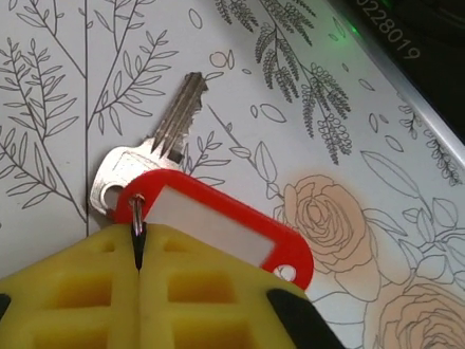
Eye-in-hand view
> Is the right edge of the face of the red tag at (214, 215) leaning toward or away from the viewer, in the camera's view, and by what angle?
Away from the viewer by 6°.
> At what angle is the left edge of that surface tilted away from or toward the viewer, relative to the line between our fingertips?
Away from the viewer by 5°.
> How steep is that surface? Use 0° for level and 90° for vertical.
27°.
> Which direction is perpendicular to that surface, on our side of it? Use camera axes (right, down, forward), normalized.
x=0.15, y=0.06, z=-0.99
